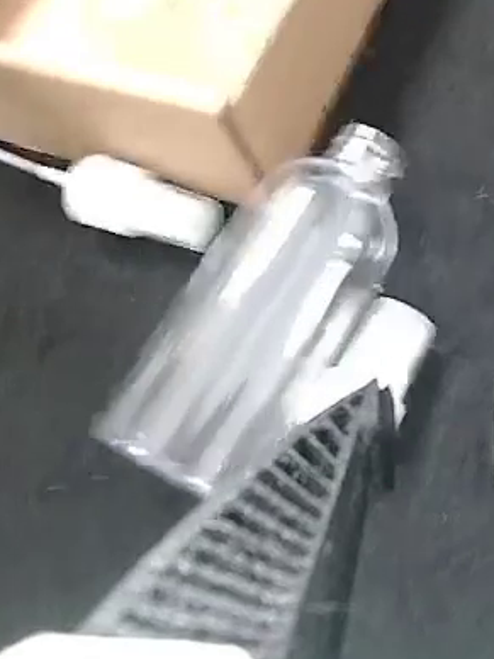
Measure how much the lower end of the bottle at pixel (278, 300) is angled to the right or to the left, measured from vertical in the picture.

left by 33 degrees

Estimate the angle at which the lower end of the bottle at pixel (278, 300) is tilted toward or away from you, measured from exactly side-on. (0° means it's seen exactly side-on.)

toward by 15 degrees

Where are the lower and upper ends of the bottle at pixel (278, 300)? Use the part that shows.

(161, 476) and (386, 135)

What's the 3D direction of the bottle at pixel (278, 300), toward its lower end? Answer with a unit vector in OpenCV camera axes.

[-0.53, 0.83, -0.19]

